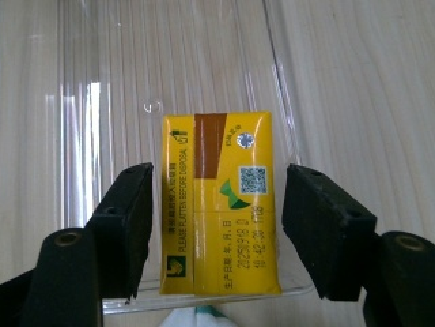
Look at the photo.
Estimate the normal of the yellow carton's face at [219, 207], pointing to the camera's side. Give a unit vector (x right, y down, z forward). [0.02, -0.21, -0.98]
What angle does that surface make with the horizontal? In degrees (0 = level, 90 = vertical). 1°
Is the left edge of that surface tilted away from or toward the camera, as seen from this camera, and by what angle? 2° toward the camera
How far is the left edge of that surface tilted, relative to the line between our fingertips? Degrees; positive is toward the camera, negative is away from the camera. -4
